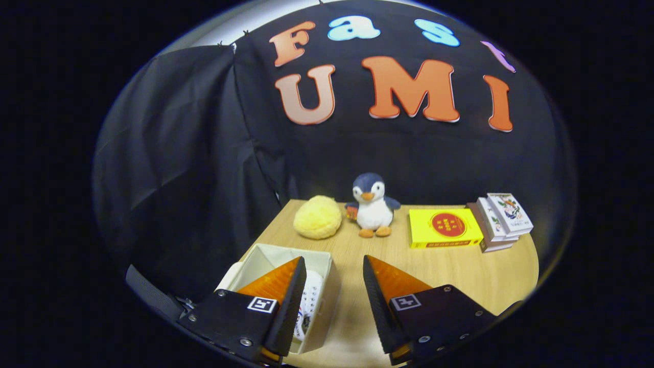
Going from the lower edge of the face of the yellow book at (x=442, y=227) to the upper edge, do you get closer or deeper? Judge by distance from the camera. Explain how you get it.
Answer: Normal (right, down, forward): [-0.16, -0.87, -0.47]
Result: Deeper.
